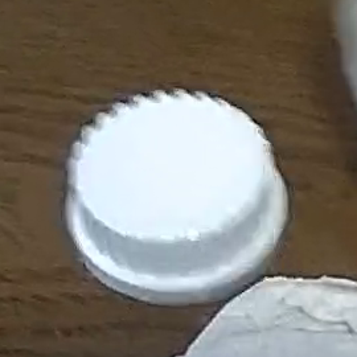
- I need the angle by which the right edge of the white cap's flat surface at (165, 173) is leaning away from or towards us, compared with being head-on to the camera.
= Towards by 7 deg.
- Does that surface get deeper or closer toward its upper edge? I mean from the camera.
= Deeper.
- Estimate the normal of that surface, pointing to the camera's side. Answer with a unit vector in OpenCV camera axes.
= x=-0.09, y=-0.62, z=-0.78
